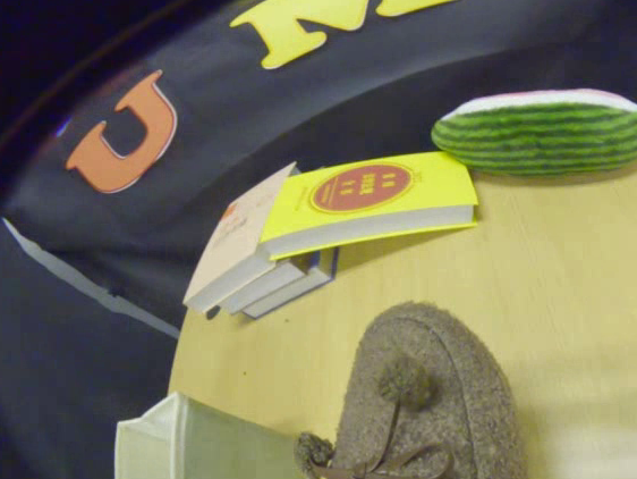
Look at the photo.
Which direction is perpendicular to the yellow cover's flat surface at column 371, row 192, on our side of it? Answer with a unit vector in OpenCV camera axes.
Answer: [-0.29, -0.75, -0.60]
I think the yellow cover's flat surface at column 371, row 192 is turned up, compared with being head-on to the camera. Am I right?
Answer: Yes.
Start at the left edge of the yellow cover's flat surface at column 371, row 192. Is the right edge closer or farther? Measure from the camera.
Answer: Closer.
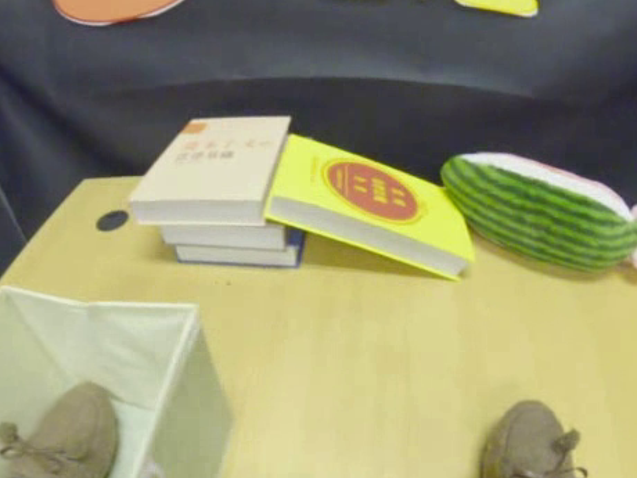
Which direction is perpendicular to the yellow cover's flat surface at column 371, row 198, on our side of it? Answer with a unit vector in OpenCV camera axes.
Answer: [0.35, -0.71, -0.61]
